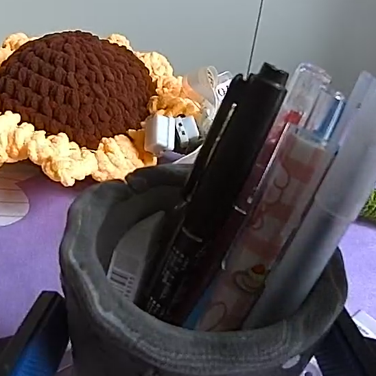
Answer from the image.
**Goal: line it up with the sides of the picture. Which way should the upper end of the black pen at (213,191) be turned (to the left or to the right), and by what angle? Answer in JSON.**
{"turn": "left", "degrees": 27}

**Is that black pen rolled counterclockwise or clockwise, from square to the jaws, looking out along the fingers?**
CW

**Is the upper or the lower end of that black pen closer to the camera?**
upper

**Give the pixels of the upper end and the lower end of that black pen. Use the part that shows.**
(275,67) and (150,314)

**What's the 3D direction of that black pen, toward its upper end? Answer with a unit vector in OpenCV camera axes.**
(0.42, -0.87, -0.27)

